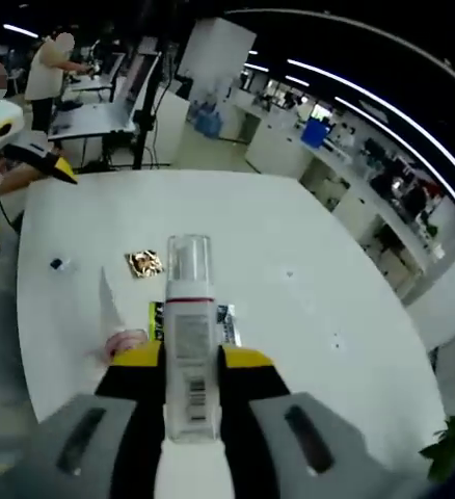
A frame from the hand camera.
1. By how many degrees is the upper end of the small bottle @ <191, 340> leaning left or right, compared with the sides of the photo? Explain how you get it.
Ends: upper <188, 235>; lower <194, 442>
Result: 2° left
